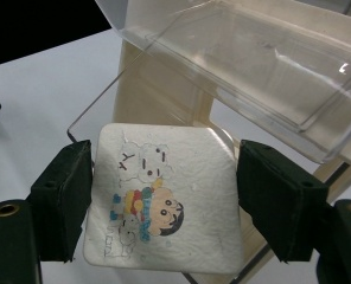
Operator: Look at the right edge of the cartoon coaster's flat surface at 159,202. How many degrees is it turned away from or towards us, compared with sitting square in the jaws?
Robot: 3° towards us
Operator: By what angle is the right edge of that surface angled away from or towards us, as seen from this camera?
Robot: 1° away from us
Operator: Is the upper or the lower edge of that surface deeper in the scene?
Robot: the upper edge
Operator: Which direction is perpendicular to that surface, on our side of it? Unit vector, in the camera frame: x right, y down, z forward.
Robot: (0.07, -0.44, -0.90)
